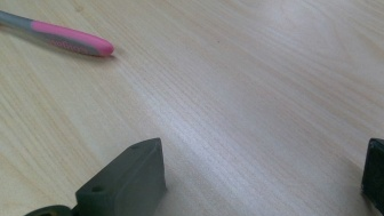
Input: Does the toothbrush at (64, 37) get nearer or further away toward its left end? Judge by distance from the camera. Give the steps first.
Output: Ends: left (0, 16); right (113, 52)
Axis, right to left (right, down, forward): [-0.88, -0.29, 0.39]
Result: further away
